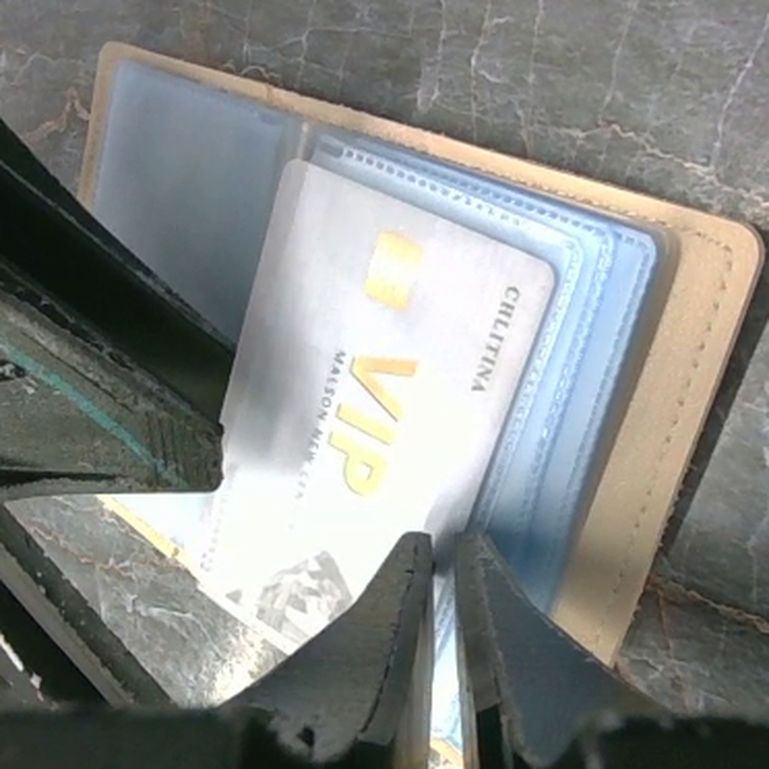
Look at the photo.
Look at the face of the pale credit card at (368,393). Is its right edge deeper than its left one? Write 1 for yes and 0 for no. 0
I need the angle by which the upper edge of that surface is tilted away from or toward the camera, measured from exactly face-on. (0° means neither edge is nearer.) Toward by 4 degrees.
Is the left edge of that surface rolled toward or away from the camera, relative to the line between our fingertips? Away.
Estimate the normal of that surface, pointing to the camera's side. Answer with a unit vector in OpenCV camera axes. [-0.64, 0.04, -0.77]
